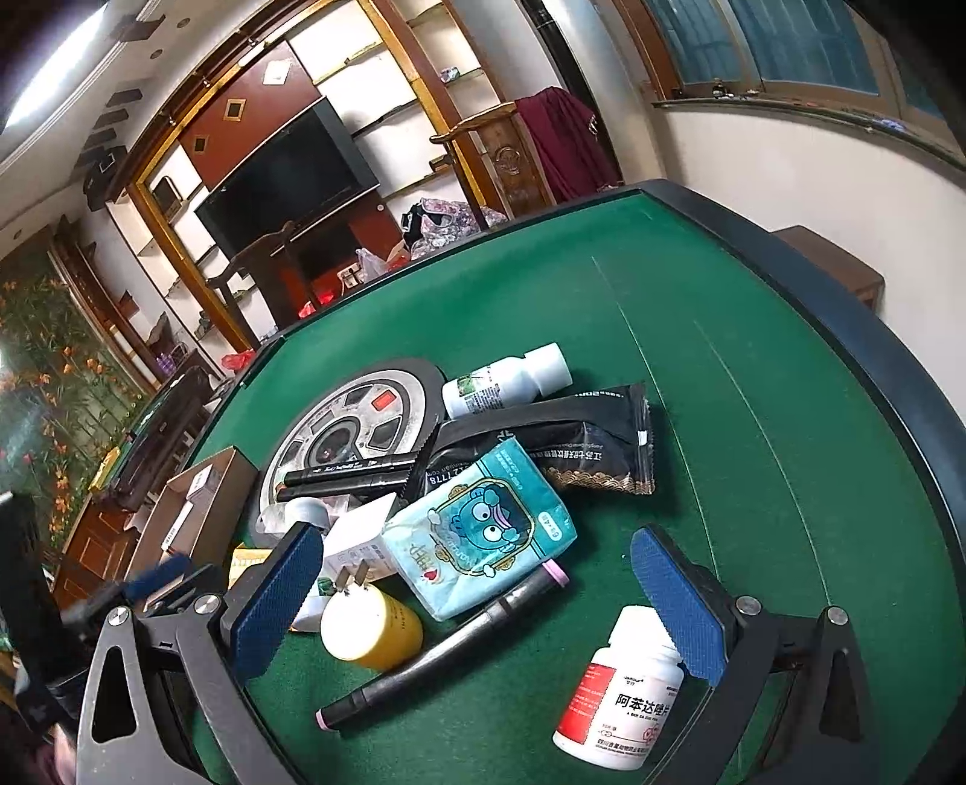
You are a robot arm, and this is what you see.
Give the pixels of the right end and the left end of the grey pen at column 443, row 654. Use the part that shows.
column 560, row 566 and column 317, row 724

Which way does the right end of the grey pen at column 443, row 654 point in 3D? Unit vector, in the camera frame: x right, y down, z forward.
[0.77, -0.61, 0.18]

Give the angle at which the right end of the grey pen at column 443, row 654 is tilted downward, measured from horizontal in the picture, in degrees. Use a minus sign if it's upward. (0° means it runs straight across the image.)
-33

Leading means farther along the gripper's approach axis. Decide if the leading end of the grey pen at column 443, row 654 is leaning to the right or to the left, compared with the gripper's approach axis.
right

